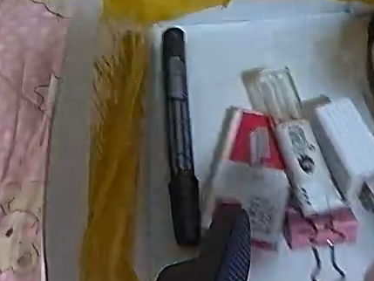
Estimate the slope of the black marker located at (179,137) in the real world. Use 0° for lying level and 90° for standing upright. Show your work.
Ends: upper (173,27); lower (189,247)
Axis, lower to upper (right, down, forward): x=-0.07, y=-0.86, z=0.51
Up: x=-0.18, y=-0.47, z=-0.87
Result: 2°.
